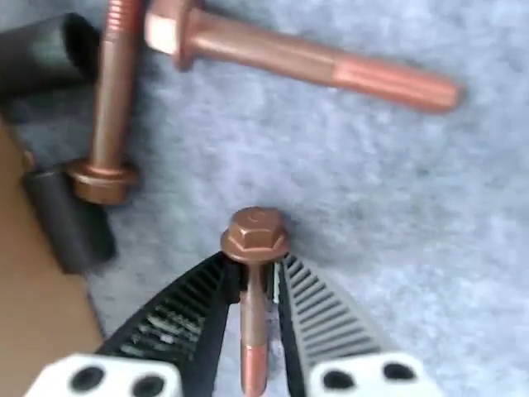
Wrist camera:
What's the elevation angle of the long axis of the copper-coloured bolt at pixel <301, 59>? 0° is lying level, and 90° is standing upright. 5°.
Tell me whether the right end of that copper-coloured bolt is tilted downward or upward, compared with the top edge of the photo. Down.
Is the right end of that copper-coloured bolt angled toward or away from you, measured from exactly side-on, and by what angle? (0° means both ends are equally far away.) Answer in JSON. {"direction": "none", "degrees": 0}
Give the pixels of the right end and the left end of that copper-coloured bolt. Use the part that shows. <459, 98> and <145, 20>
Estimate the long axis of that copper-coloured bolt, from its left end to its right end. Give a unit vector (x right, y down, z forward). [0.97, 0.25, -0.01]
